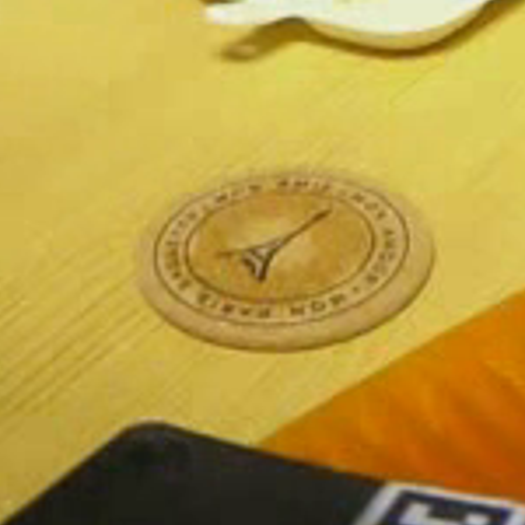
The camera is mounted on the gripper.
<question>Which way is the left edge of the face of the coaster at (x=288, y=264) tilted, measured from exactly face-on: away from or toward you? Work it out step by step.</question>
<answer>Normal (right, down, forward): (-0.23, -0.74, -0.63)
Result: Away</answer>
